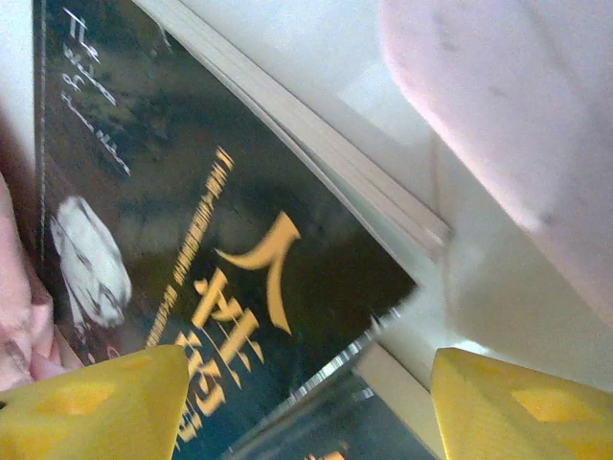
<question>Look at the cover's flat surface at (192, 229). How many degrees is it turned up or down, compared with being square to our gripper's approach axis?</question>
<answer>up by 3°</answer>
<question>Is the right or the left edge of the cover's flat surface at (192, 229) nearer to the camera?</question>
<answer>the right edge</answer>
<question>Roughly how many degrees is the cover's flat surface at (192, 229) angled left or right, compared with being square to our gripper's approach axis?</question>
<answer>left by 34°</answer>
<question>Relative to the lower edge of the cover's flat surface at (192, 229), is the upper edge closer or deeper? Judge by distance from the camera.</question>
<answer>closer</answer>
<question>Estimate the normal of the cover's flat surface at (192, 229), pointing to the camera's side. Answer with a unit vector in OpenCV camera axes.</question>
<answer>(-0.57, 0.33, -0.75)</answer>
